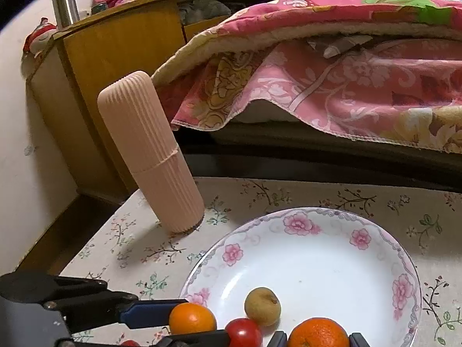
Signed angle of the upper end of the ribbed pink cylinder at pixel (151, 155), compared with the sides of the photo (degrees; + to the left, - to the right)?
27

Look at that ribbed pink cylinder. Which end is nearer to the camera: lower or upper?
The upper end

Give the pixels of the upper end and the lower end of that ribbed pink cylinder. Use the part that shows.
(116, 81) and (191, 228)

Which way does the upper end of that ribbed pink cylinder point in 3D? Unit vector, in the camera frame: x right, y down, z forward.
(-0.33, -0.81, -0.48)

